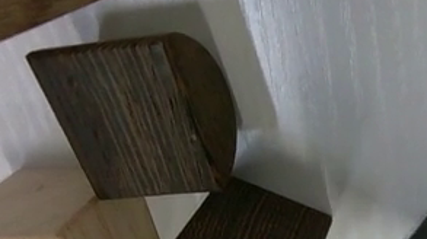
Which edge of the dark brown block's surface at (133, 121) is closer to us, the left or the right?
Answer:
Right.
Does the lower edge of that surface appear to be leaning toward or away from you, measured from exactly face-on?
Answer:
Away.
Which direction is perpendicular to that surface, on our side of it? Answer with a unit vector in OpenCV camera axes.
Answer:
x=-0.35, y=0.45, z=-0.82
